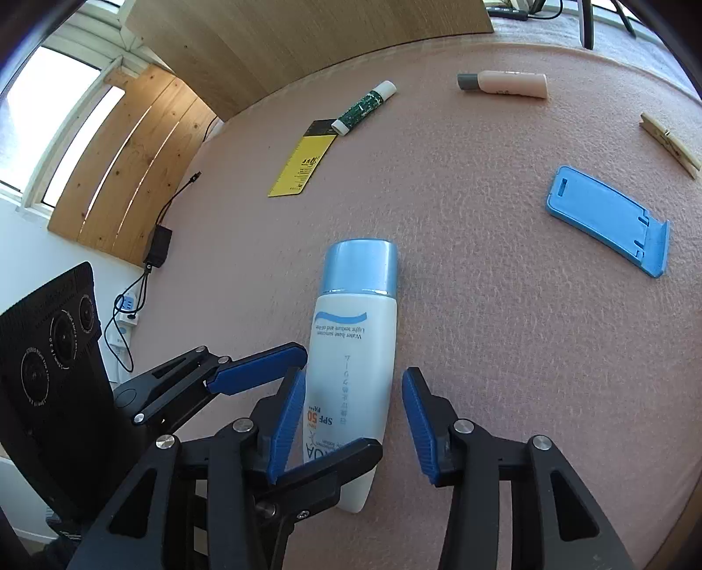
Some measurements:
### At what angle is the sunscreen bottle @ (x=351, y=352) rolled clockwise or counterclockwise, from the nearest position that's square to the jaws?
clockwise by 6°

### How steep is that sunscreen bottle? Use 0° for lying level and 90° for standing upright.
3°

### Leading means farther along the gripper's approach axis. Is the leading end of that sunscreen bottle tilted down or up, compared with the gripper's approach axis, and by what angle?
up by 66°

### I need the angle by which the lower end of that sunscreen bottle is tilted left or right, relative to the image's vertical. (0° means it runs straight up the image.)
left by 6°

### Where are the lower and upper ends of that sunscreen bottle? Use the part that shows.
(x=338, y=466) and (x=363, y=237)

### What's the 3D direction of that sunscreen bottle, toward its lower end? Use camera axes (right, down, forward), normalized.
[-0.11, 0.97, -0.23]

